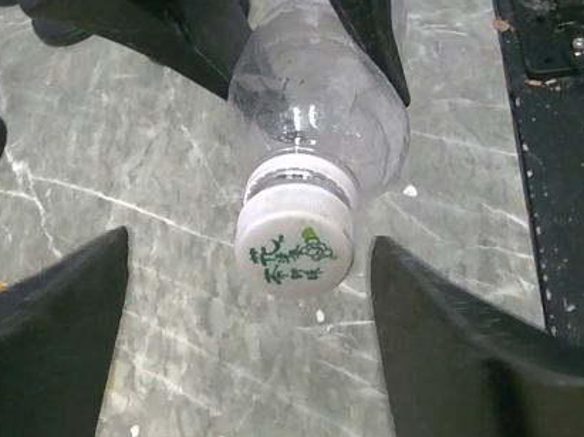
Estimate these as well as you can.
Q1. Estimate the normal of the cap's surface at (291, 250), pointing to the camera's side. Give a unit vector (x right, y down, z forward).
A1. [-0.10, 0.54, -0.84]

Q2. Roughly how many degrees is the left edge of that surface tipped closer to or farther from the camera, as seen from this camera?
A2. Farther by 7°

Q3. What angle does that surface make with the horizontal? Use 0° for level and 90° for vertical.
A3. 59°

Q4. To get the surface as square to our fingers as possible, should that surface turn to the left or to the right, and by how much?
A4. Turn it right by 7°

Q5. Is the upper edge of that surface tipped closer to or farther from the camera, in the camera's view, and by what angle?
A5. Closer by 36°

